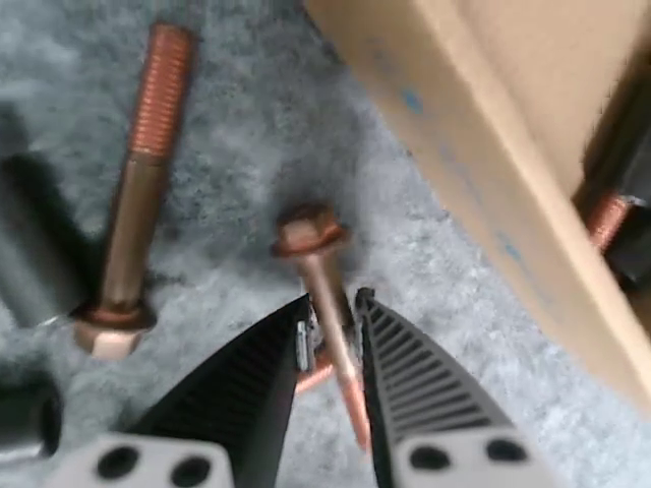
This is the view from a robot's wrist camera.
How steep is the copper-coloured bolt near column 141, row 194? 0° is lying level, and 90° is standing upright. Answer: 1°
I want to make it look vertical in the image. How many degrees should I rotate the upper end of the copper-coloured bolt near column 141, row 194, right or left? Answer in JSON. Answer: {"turn": "left", "degrees": 12}
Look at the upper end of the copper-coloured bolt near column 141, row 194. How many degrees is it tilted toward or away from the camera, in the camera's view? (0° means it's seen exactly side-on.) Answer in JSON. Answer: {"direction": "toward", "degrees": 15}
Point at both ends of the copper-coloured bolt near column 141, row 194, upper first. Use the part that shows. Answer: column 175, row 26 and column 107, row 358
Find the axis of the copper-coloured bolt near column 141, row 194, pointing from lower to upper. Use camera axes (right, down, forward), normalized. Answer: [0.29, -0.93, -0.23]
